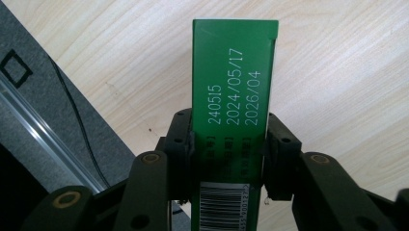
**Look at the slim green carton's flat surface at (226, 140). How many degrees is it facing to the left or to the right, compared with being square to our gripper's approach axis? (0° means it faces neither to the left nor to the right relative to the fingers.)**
2° left

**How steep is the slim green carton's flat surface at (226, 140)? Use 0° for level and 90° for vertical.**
3°

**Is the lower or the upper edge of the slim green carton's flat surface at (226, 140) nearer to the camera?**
upper

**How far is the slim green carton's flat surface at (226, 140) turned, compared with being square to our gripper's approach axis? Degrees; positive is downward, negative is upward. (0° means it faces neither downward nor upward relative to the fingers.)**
-6

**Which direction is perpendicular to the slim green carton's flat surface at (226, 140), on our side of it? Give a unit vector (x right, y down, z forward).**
(-0.04, 0.20, -0.98)

